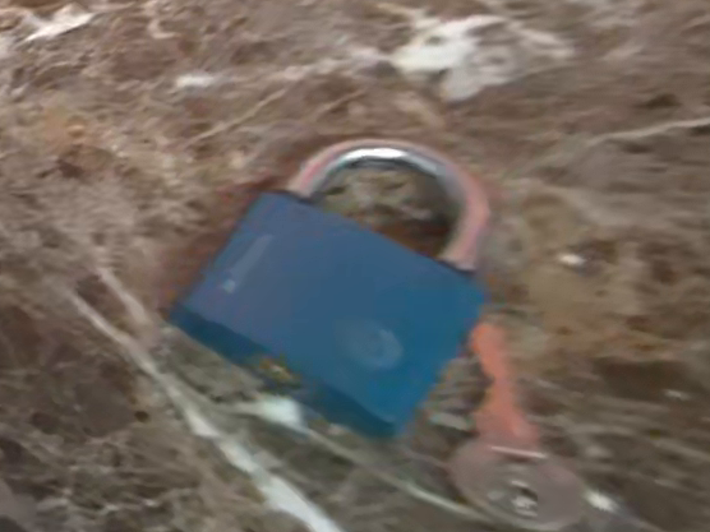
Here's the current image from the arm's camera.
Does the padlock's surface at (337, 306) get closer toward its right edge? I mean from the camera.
Nope.
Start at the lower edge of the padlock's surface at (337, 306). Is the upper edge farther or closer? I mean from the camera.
Farther.
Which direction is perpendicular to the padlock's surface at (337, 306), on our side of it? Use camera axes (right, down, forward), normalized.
x=0.21, y=-0.46, z=-0.86
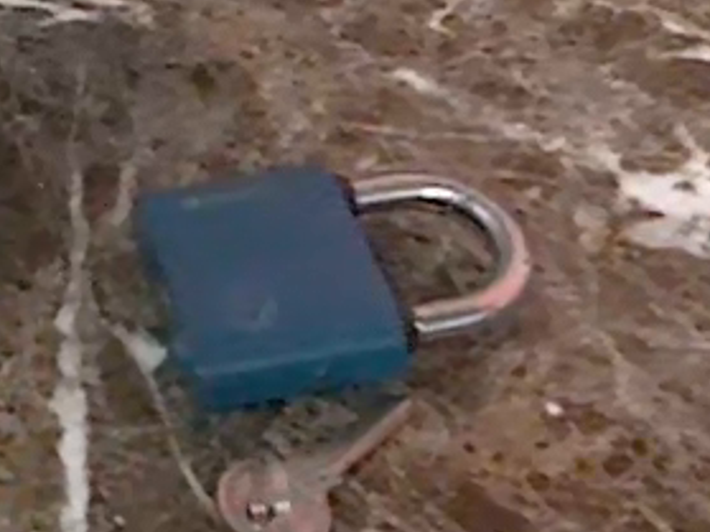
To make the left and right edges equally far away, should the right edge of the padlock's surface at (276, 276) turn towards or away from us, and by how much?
Turn it 3 degrees towards us.
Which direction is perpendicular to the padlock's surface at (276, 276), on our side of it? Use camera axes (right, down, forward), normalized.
x=0.07, y=-0.63, z=-0.77
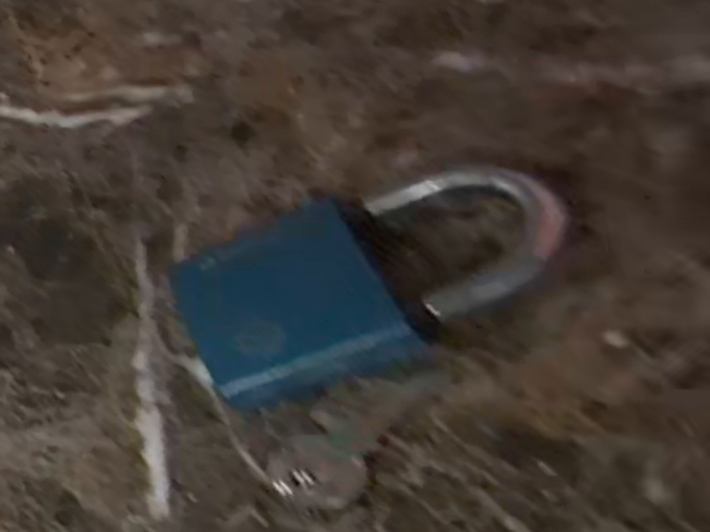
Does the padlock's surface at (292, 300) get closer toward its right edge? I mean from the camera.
Yep.
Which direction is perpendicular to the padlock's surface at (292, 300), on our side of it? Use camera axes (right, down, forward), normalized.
x=-0.37, y=-0.44, z=-0.82
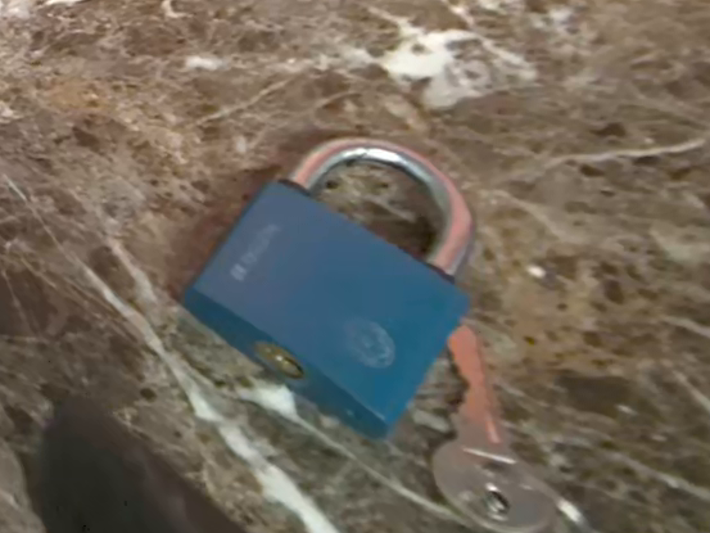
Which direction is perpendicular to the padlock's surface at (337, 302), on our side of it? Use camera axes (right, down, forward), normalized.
x=0.30, y=-0.41, z=-0.86
